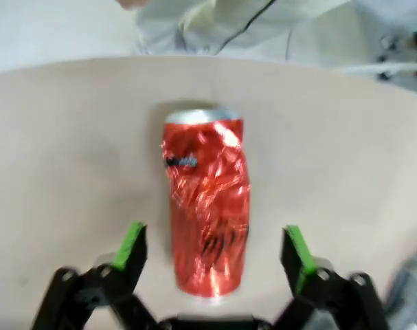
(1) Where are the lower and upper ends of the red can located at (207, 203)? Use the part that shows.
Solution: (214, 296) and (199, 109)
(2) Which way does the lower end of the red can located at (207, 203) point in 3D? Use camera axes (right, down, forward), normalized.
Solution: (0.08, 0.98, 0.16)
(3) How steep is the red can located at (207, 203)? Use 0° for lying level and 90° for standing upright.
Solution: 3°
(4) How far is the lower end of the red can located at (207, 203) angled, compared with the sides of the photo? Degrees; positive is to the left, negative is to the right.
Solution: -5
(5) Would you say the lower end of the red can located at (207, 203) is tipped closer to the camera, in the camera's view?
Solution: Nope
